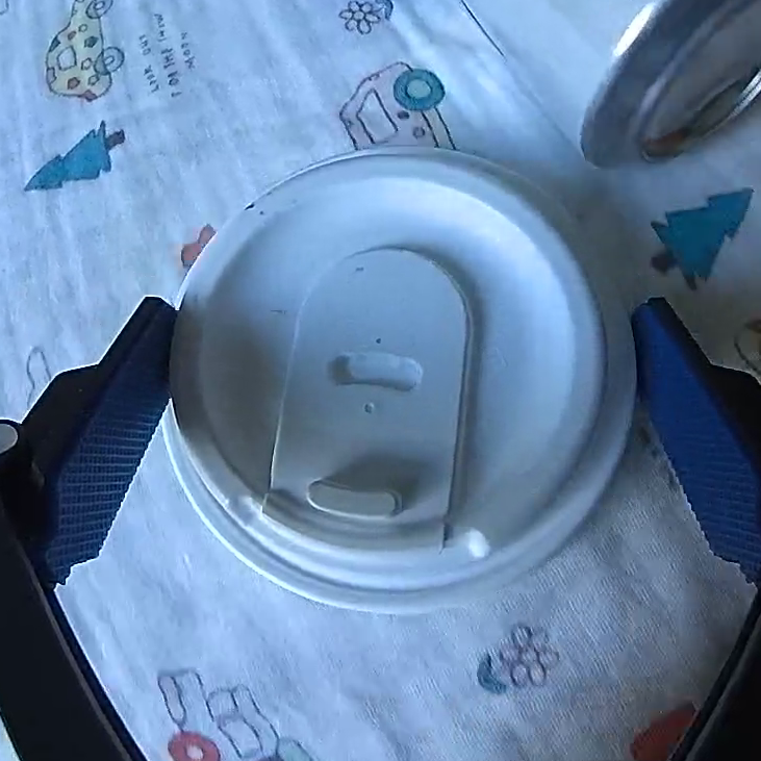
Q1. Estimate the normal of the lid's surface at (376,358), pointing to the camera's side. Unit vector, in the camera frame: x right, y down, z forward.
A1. x=-0.12, y=-0.14, z=-0.98

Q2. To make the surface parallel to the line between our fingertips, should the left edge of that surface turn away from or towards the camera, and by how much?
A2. Turn it towards the camera by 6 degrees

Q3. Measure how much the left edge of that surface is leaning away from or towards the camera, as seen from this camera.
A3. Away from the camera by 8 degrees

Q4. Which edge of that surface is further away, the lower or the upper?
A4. The upper edge

